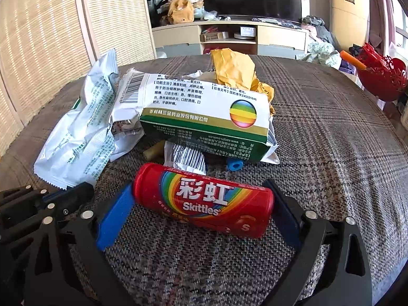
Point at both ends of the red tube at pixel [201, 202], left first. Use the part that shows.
[135, 178] and [269, 218]
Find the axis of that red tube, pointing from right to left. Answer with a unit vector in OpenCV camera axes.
[-0.94, -0.23, 0.24]
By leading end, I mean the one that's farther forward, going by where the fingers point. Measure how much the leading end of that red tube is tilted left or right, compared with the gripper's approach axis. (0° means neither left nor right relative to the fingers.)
70 degrees left
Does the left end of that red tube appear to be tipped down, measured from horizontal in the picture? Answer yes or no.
no
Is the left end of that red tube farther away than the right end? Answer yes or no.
yes
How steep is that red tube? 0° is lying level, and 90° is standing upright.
2 degrees
